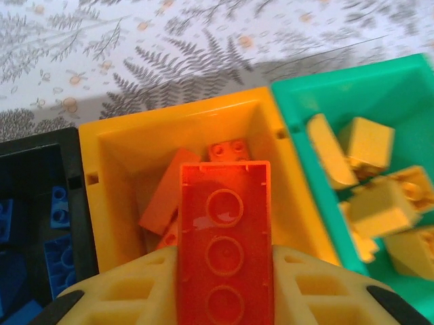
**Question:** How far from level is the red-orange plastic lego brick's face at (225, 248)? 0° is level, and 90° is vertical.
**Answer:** 11 degrees

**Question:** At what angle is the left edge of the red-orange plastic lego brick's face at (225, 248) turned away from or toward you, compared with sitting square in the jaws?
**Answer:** Away from me by 4 degrees

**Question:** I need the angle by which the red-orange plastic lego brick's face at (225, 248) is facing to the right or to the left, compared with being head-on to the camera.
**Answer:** To the left by 4 degrees

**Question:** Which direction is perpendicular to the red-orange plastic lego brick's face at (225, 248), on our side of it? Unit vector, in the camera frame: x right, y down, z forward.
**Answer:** x=-0.09, y=-0.21, z=-0.97

